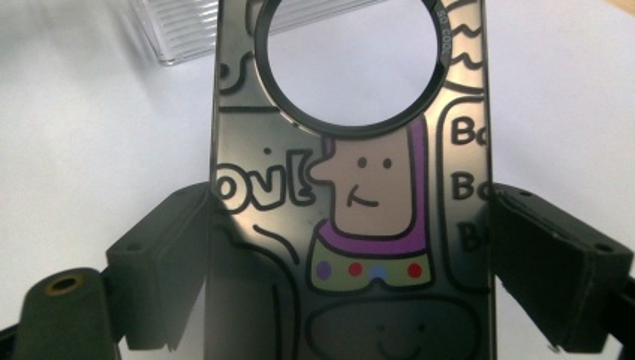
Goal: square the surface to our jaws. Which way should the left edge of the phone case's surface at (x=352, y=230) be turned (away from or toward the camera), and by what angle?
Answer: Turn it toward the camera by 3°.
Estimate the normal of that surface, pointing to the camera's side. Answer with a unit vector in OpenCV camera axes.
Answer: (-0.05, -0.07, -1.00)
